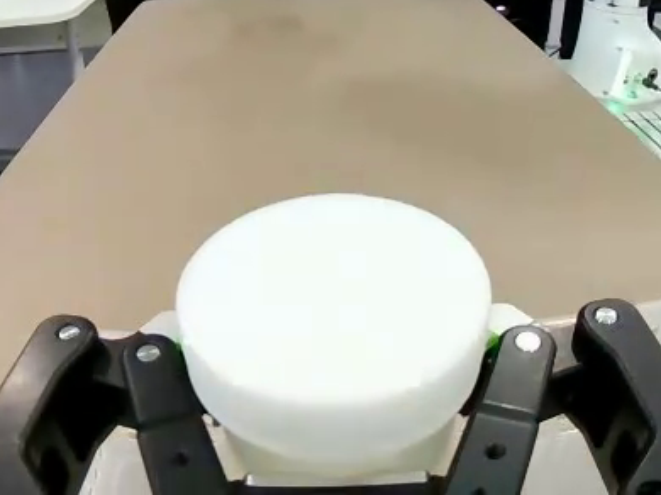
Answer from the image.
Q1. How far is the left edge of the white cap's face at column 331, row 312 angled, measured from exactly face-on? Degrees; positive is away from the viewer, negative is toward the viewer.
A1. 2

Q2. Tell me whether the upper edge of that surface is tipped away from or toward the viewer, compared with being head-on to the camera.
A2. away from the viewer

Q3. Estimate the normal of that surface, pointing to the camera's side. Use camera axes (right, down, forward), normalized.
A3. [-0.03, -0.74, -0.67]

